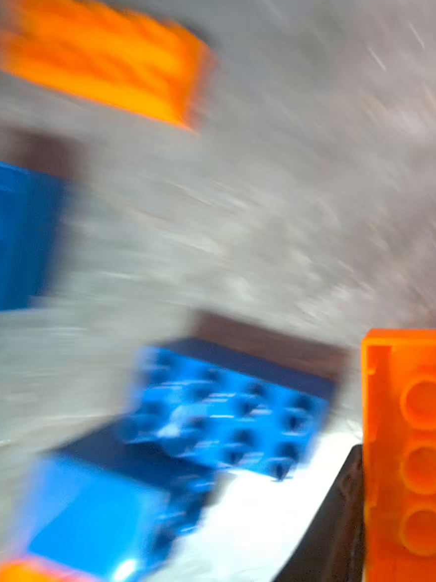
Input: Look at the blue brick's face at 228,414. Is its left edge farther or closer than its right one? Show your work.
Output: Normal (right, down, forward): (-0.49, -0.02, -0.87)
Result: Farther
